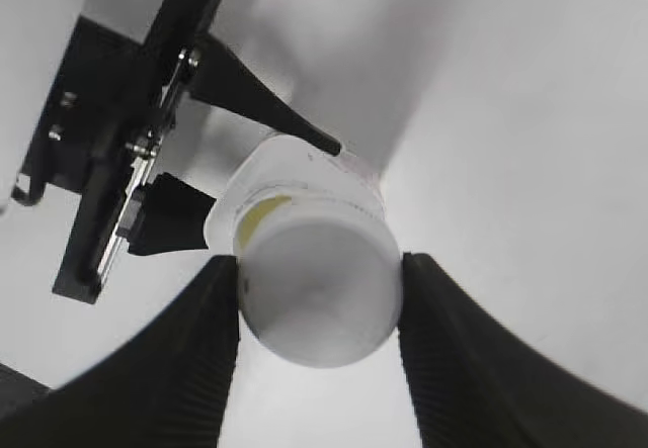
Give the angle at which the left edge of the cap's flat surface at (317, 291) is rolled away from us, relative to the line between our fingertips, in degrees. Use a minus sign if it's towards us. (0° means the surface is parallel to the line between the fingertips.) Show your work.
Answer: Normal (right, down, forward): [-0.05, 0.14, -0.99]
Line between the fingertips: [1.00, -0.01, 0.02]
Result: 4
